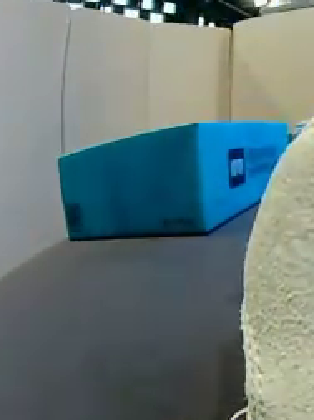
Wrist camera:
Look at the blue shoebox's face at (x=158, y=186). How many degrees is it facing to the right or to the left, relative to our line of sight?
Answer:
37 degrees left
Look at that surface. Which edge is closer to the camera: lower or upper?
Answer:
upper
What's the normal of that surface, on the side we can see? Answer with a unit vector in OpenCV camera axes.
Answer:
(-0.58, 0.28, -0.76)
